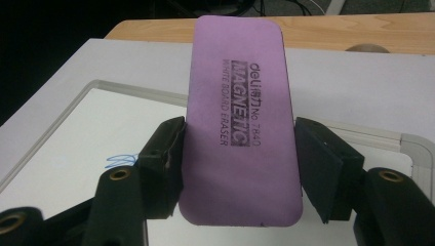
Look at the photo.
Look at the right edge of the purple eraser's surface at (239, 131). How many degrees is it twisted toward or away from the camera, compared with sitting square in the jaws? 0 deg.
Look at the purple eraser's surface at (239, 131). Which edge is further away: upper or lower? Upper.
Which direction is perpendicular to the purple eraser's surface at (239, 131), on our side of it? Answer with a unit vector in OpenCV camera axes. (0.01, -0.32, -0.95)
